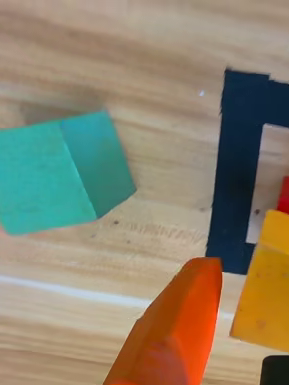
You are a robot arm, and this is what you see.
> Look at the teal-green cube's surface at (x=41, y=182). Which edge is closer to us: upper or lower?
Upper.
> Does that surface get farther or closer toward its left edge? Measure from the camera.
Farther.
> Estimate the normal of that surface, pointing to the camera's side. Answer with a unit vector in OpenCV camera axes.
x=-0.35, y=0.28, z=-0.89
